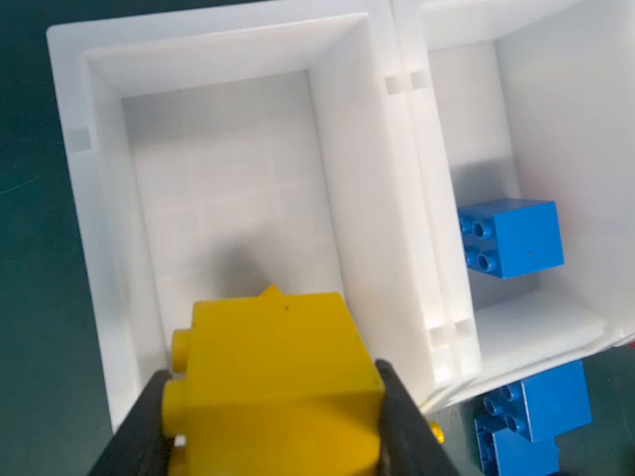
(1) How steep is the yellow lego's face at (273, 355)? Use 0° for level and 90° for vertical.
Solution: 72 degrees
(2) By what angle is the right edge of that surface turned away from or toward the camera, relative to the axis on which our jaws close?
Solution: away from the camera by 1 degree
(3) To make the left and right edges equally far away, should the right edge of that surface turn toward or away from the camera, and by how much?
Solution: turn it toward the camera by 2 degrees
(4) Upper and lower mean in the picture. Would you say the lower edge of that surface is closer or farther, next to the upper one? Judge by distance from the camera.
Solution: closer
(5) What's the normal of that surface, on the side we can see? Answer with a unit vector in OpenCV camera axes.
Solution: (0.06, -0.89, -0.46)
